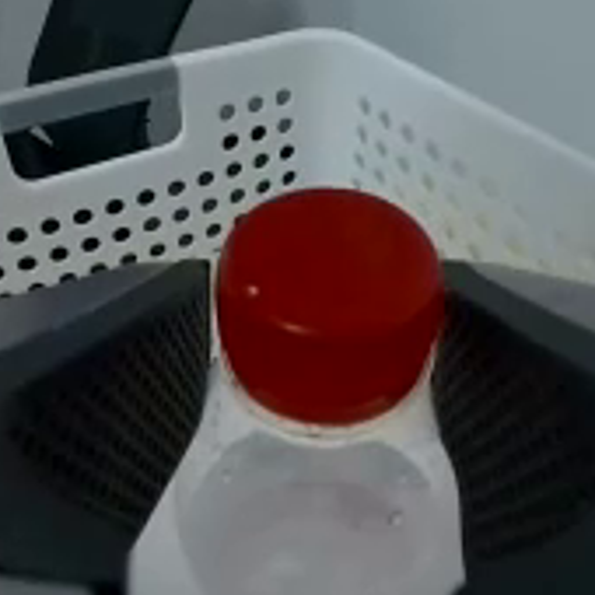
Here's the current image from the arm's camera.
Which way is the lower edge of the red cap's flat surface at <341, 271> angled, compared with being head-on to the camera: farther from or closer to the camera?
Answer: closer to the camera
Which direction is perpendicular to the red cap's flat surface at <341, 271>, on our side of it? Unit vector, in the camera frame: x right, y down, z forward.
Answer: (-0.03, -0.35, -0.94)
